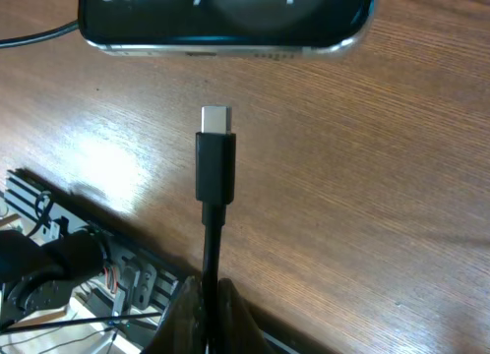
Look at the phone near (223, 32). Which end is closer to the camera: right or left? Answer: the right end
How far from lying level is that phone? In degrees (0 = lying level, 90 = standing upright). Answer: 5°
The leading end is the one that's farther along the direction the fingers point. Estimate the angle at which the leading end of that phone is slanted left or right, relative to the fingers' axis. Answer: 69° left
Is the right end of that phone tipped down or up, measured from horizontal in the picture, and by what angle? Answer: 0°
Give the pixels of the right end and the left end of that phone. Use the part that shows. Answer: (369, 31) and (80, 34)
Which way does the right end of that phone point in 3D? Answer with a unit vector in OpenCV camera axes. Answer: (0.96, 0.14, -0.24)
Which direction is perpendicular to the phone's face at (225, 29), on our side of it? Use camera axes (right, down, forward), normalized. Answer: (-0.25, 0.01, -0.97)
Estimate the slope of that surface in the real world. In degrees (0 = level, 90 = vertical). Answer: 11°
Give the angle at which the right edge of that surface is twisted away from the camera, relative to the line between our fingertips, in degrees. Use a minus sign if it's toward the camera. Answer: -19
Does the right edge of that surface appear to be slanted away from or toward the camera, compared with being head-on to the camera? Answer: toward the camera
